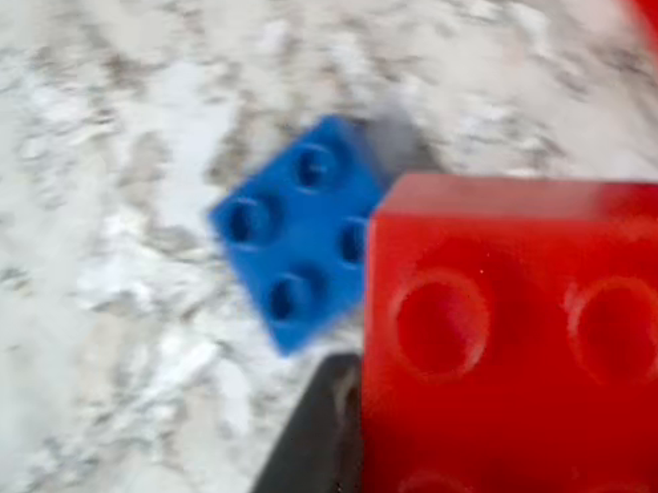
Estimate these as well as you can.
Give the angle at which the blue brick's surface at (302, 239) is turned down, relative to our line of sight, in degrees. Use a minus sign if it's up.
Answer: -1
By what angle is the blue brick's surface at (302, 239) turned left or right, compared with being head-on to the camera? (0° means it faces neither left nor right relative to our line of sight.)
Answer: 17° left.
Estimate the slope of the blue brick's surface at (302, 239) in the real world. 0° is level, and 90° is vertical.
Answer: 1°.
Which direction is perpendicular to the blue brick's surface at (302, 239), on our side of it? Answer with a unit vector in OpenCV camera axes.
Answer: (-0.27, -0.01, -0.96)
